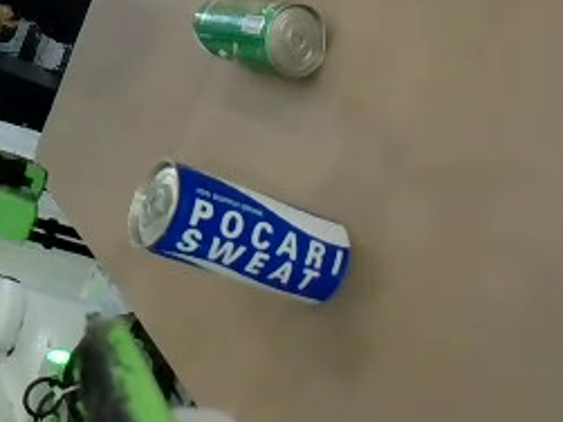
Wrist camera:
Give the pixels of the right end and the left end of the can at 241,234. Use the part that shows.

347,273 and 134,196

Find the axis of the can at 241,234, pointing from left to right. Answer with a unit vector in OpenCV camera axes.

x=0.80, y=0.30, z=0.52

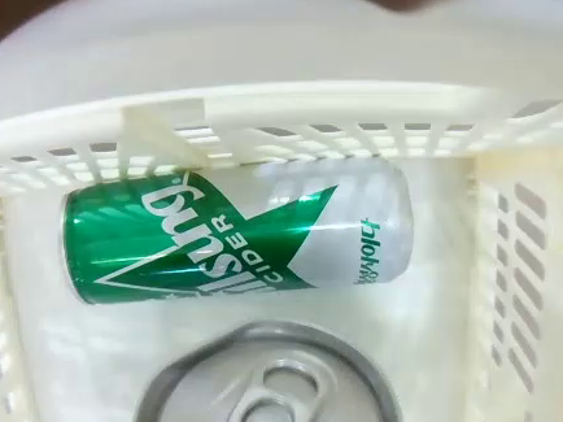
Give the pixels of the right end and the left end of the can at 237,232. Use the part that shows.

412,220 and 63,251

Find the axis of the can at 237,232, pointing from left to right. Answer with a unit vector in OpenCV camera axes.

x=1.00, y=-0.08, z=0.04

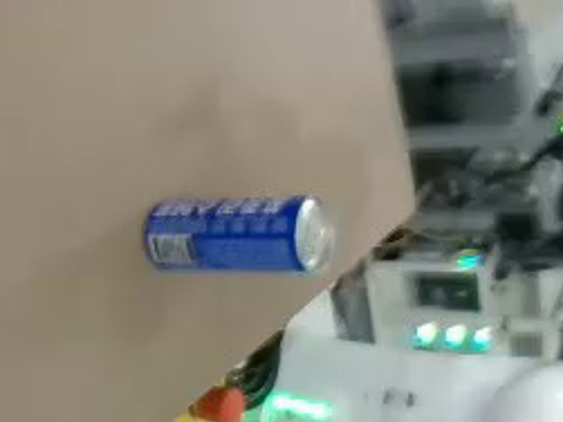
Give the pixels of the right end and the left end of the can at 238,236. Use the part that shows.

333,238 and 144,235

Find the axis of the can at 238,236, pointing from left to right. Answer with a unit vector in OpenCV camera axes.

x=0.88, y=-0.01, z=-0.47

